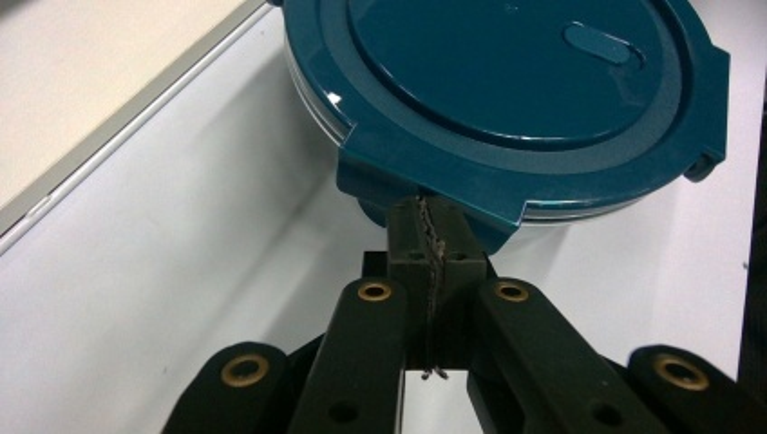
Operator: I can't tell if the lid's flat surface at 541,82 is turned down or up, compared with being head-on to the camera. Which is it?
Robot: Up.
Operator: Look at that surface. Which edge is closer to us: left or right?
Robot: Left.
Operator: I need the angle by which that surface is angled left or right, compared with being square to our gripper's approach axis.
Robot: Right by 6 degrees.
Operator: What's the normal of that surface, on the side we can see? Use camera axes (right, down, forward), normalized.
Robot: (0.08, -0.38, -0.92)
